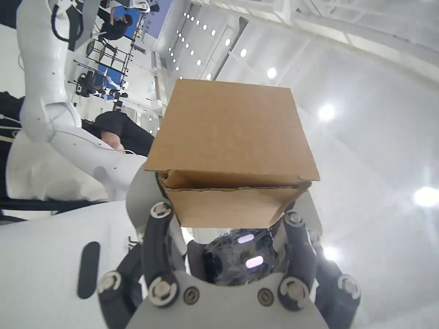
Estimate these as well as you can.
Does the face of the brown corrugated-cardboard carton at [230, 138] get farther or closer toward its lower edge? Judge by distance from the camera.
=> Closer
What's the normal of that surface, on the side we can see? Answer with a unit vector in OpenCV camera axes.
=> x=0.03, y=-0.59, z=-0.81
